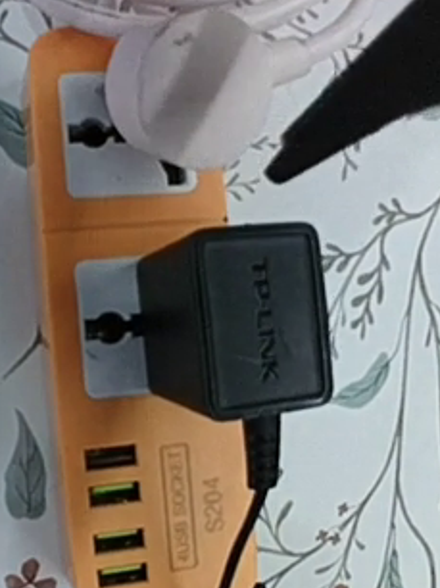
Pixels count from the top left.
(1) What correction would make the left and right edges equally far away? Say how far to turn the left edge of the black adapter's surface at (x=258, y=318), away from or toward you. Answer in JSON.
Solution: {"turn": "away", "degrees": 20}
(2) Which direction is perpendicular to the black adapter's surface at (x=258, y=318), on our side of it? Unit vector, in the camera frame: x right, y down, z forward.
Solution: [0.29, -0.07, -0.95]
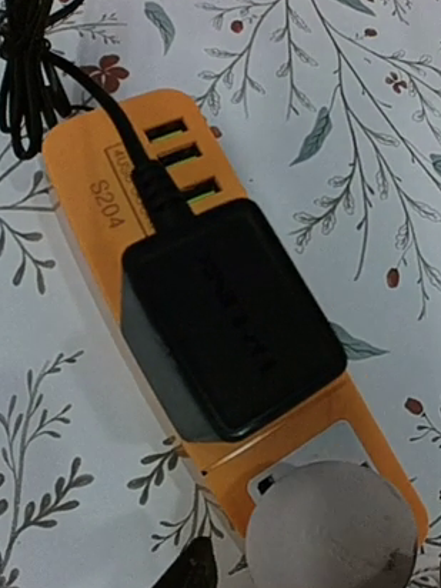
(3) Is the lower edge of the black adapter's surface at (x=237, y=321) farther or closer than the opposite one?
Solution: closer
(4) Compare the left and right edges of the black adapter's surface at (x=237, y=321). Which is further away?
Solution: right
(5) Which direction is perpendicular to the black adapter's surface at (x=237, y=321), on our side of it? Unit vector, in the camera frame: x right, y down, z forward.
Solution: [0.22, -0.27, -0.94]
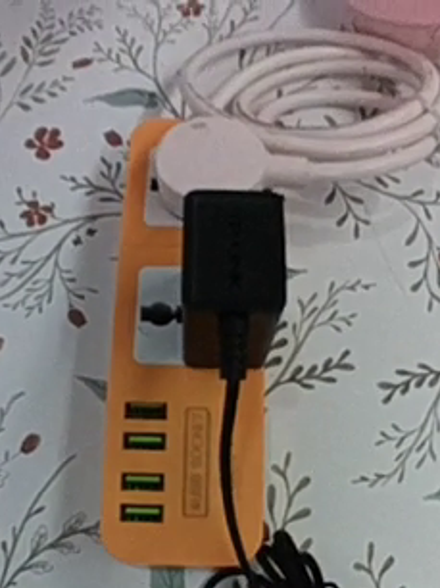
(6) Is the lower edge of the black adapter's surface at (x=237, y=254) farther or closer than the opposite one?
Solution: closer
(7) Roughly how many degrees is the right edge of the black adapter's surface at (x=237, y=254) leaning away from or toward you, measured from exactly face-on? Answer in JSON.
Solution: {"direction": "away", "degrees": 4}
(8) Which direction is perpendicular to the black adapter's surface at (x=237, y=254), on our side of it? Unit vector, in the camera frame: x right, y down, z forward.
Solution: [0.04, -0.38, -0.92]
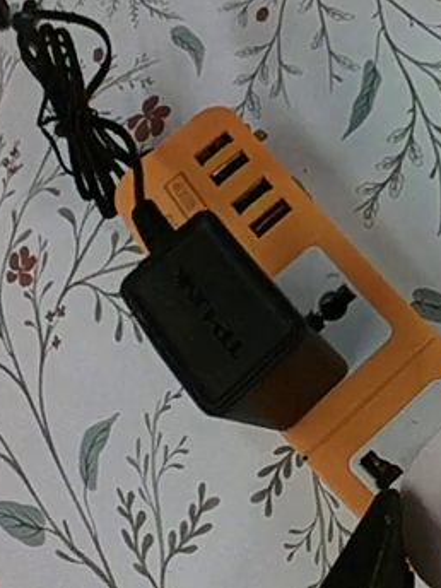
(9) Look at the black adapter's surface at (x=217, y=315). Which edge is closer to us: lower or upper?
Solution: lower
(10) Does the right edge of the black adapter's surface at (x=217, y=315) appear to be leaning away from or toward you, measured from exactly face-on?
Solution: toward
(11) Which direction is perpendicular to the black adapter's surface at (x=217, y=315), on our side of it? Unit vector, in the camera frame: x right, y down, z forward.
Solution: [-0.31, -0.28, -0.91]
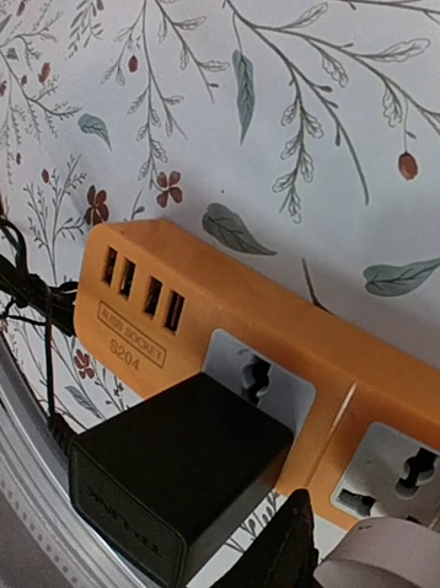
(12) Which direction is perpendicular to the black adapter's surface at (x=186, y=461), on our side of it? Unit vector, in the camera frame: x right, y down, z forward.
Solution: [0.29, -0.85, -0.45]
